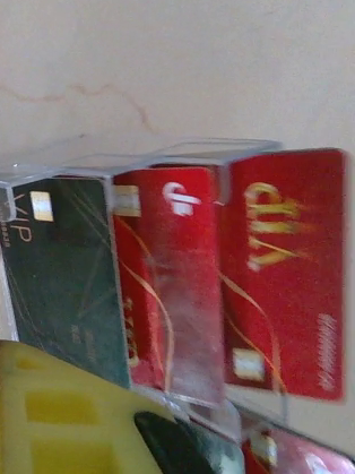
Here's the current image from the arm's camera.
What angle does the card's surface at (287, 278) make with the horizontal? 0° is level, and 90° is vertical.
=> 42°.
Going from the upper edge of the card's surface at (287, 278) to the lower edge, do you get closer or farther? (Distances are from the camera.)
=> Farther.
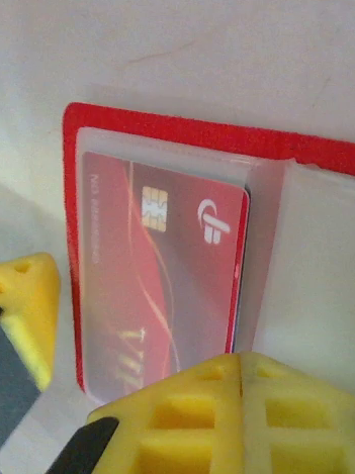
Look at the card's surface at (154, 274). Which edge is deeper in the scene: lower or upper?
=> Lower.
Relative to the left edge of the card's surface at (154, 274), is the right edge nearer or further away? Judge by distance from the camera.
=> Nearer.
